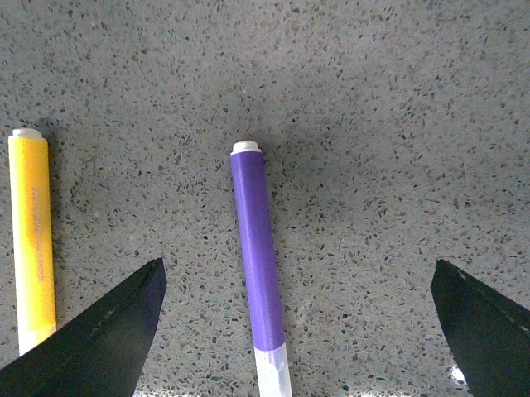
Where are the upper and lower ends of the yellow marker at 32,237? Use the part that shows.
27,128 and 37,351
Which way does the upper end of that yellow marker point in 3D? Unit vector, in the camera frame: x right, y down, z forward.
x=-0.06, y=-1.00, z=0.04
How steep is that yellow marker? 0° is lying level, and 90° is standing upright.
2°.
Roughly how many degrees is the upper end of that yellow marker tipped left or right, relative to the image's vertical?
Left by 3°.
